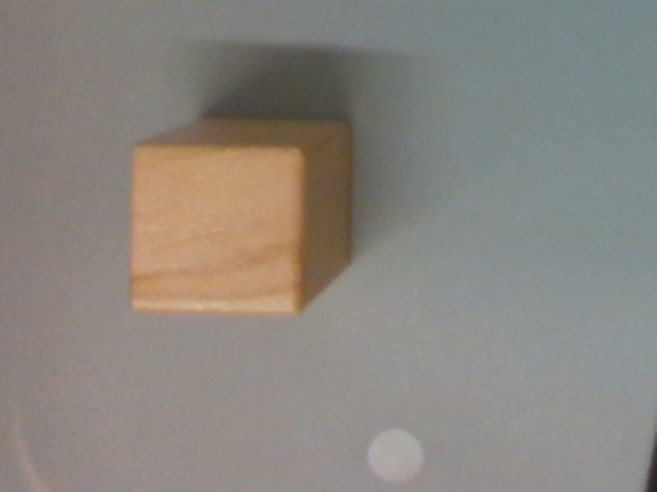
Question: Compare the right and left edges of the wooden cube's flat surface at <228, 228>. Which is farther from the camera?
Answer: Left.

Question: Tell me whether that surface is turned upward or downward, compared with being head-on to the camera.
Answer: Down.

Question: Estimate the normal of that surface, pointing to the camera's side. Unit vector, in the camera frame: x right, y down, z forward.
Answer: [-0.29, 0.25, -0.92]

